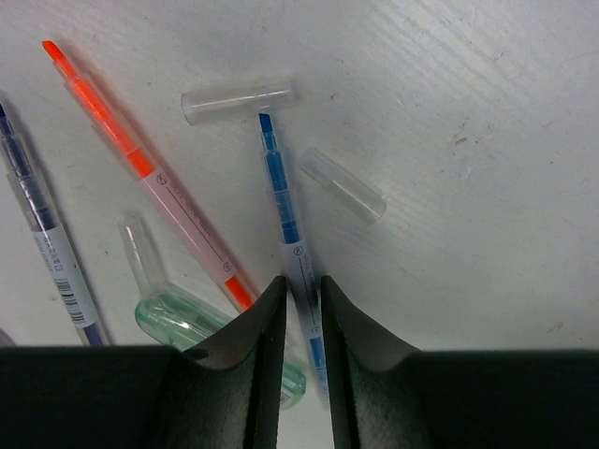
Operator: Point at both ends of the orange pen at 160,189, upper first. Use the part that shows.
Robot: 46,40 and 250,305
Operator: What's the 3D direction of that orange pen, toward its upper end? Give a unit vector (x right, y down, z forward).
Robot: [-0.46, -0.78, -0.43]
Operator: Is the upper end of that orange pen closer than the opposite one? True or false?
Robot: true
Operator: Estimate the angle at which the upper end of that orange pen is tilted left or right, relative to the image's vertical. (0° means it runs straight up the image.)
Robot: 38° left
